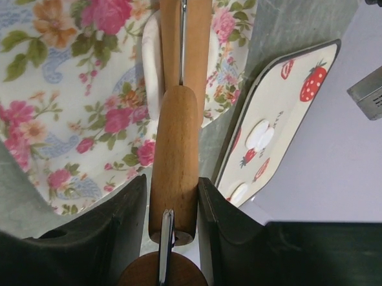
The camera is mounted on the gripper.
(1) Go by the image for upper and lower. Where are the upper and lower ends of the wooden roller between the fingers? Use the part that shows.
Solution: (179,86) and (173,244)
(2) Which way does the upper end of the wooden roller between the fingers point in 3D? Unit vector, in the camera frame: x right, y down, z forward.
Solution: [0.00, -0.80, 0.61]
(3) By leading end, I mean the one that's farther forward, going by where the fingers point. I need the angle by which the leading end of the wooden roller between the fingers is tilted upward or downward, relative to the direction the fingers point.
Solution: 4° up
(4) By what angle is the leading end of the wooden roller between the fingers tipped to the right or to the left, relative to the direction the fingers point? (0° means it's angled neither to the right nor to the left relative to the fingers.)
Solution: 1° right
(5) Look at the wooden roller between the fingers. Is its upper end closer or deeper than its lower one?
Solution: deeper
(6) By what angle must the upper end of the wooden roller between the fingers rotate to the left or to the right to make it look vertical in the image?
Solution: turn it 2° left
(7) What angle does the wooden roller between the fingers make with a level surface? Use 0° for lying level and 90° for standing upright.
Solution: 46°
